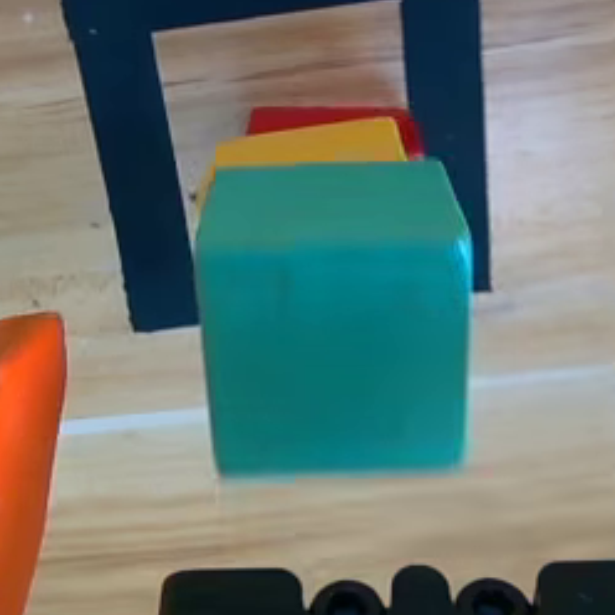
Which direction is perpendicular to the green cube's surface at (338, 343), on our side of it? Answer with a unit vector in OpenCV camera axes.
(0.01, 0.44, -0.90)
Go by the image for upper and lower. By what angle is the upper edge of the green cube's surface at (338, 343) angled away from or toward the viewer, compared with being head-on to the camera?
Toward by 28 degrees
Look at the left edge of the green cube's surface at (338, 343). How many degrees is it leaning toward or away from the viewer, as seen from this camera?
Toward by 2 degrees
